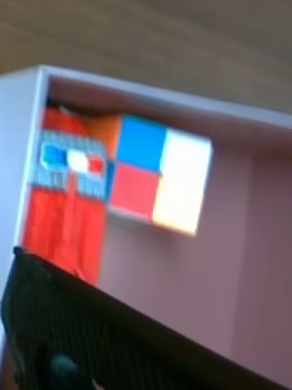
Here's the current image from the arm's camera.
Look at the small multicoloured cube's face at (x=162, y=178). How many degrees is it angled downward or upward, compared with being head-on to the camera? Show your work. Normal (right, down, forward): x=0.62, y=0.05, z=-0.78
Result: down by 2 degrees
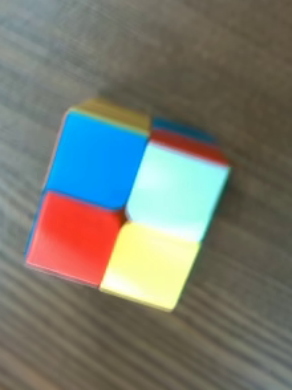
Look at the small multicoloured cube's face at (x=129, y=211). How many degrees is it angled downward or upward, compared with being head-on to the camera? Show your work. Normal (right, down, forward): x=-0.04, y=0.31, z=-0.95
Result: down by 21 degrees
